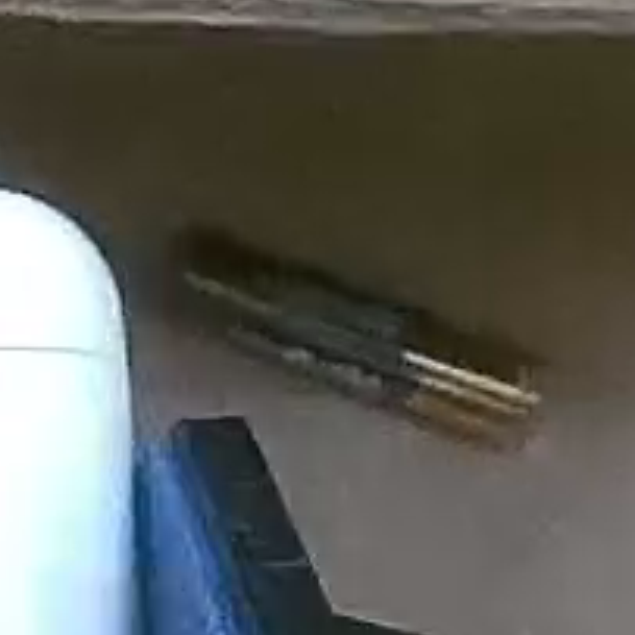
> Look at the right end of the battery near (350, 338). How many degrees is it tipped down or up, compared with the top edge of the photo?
down by 21 degrees
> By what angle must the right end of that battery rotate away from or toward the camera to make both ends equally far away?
turn it away from the camera by 5 degrees
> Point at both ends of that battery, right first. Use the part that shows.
(541, 413) and (157, 262)
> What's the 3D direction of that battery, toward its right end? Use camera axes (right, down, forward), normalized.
[0.92, 0.37, -0.11]
